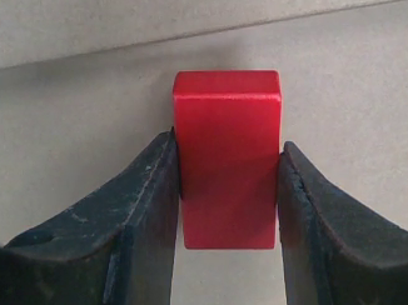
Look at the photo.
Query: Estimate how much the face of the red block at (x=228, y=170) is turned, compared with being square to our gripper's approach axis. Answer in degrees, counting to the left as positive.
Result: 1
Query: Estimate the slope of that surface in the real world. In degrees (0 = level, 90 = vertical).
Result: 20 degrees
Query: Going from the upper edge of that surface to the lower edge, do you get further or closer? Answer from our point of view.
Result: further
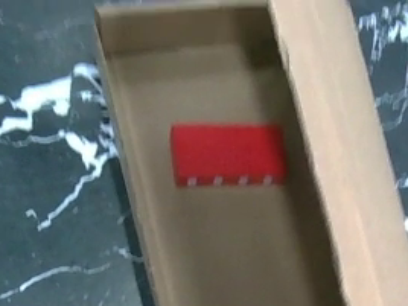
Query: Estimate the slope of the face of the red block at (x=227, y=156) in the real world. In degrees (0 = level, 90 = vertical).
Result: 1 degree
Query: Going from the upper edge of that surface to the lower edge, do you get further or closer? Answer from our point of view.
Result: closer
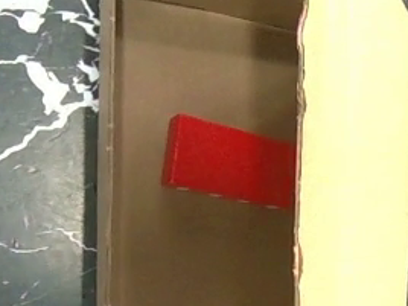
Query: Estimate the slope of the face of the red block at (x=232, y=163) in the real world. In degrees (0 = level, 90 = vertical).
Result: 5 degrees
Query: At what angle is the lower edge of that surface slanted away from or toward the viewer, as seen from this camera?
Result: toward by 1 degree
